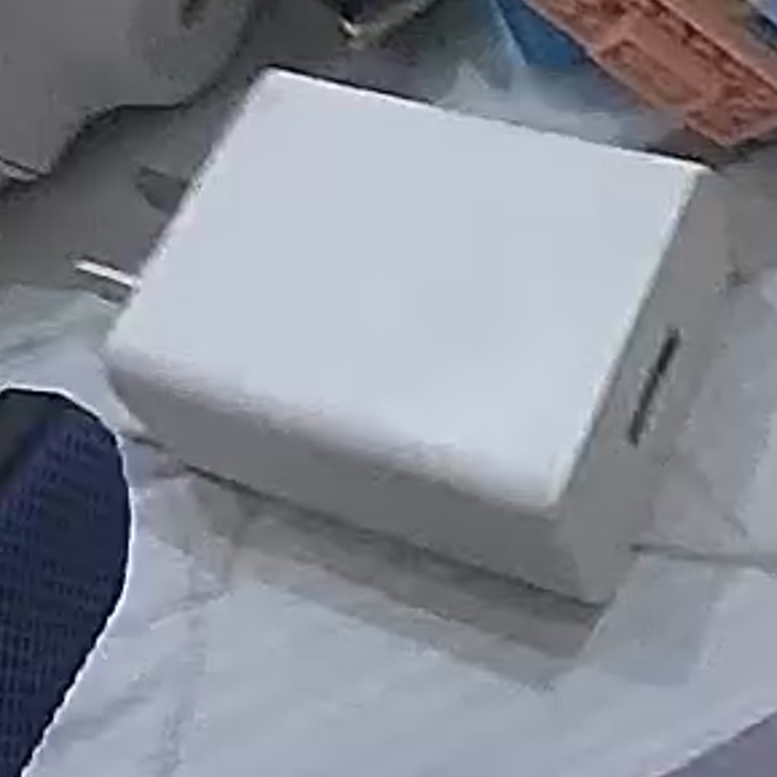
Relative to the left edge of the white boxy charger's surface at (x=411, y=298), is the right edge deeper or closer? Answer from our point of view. closer
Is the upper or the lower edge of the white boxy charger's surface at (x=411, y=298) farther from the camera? upper
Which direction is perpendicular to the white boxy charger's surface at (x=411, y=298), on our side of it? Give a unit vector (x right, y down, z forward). (-0.30, -0.42, -0.85)
